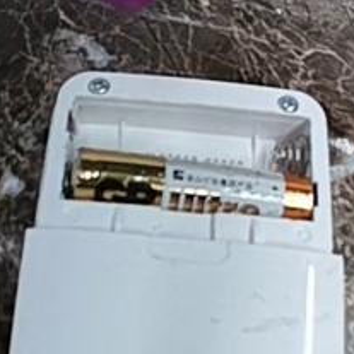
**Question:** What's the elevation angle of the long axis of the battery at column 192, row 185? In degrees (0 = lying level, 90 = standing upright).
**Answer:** 1 degree

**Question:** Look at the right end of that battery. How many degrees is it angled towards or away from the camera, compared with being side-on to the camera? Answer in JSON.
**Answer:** {"direction": "away", "degrees": 2}

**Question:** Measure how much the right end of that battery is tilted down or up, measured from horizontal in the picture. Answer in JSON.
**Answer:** {"direction": "down", "degrees": 7}

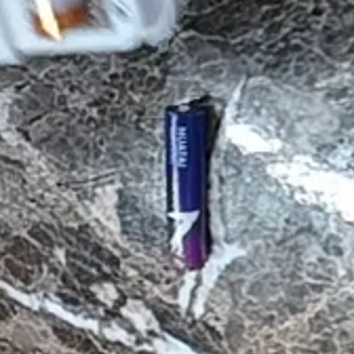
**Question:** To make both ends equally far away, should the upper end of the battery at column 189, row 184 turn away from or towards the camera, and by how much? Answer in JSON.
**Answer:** {"turn": "away", "degrees": 16}

